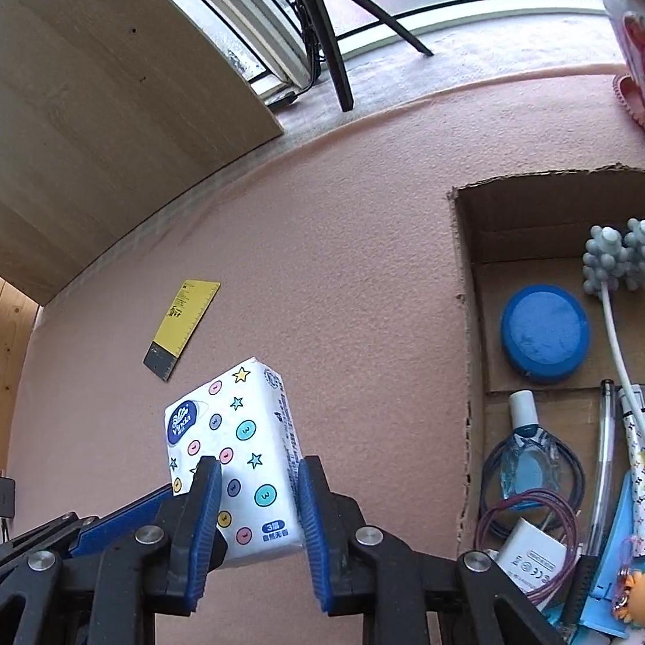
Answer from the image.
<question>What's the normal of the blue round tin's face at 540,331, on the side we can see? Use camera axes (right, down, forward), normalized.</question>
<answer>[-0.46, -0.39, -0.80]</answer>
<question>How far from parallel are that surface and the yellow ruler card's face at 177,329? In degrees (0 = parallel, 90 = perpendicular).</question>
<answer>3°</answer>
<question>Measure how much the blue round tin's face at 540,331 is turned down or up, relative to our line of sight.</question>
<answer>23° up</answer>
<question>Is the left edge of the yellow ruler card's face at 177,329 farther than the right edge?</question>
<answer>yep</answer>
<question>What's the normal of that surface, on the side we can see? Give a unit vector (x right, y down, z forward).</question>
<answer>[-0.43, -0.41, -0.81]</answer>
